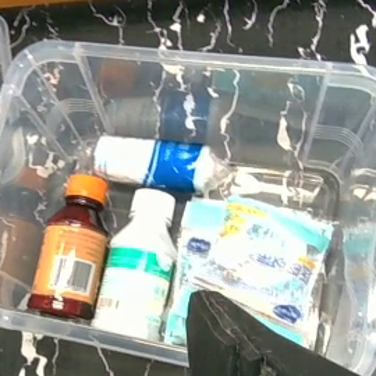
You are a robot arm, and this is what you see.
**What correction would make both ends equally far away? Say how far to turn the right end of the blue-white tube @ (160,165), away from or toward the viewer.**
turn it away from the viewer by 12°

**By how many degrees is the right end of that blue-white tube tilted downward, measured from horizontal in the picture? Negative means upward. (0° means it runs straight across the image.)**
9

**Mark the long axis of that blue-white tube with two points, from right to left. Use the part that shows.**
(228,176) and (93,155)

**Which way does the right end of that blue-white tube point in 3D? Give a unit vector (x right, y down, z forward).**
[0.97, 0.16, -0.15]

